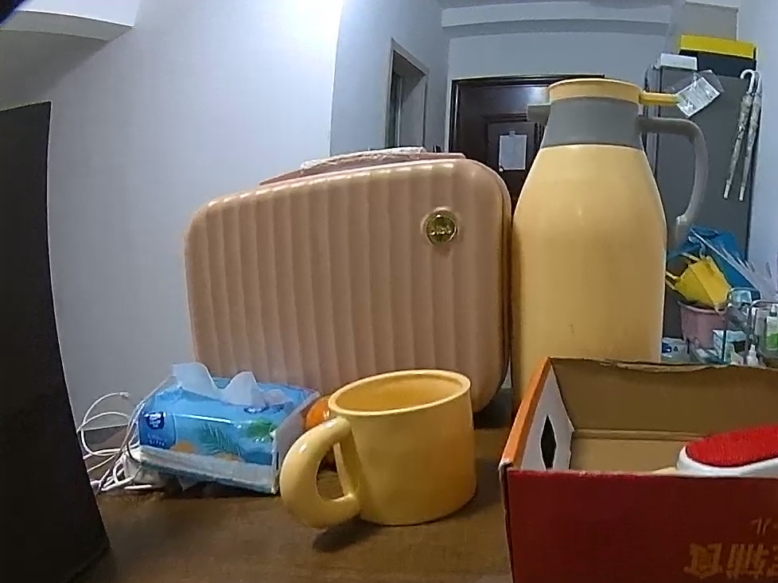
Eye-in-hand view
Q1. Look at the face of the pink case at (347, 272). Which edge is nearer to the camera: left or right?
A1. right

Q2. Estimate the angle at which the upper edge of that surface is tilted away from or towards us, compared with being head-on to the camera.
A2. towards by 5 deg

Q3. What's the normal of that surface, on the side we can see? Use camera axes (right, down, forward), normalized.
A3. (-0.26, 0.12, -0.96)

